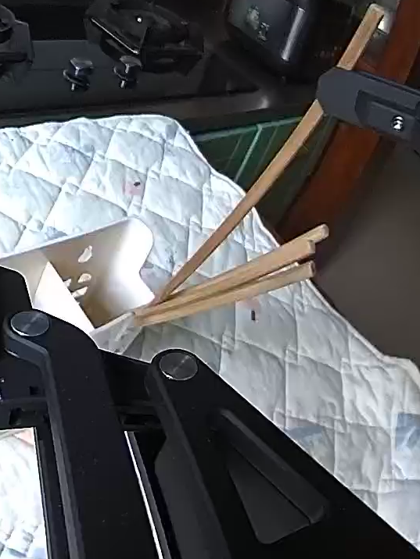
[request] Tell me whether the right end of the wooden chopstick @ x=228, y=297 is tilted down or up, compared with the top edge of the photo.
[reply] up
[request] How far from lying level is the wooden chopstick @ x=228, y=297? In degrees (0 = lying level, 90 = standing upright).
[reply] 60°
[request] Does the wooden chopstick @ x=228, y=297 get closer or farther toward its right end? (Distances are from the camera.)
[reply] closer
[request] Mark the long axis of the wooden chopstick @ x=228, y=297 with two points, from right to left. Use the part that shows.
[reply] x=314, y=267 and x=140, y=320
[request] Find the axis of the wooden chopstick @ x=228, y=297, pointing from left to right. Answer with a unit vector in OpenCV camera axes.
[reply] [0.76, -0.22, -0.62]
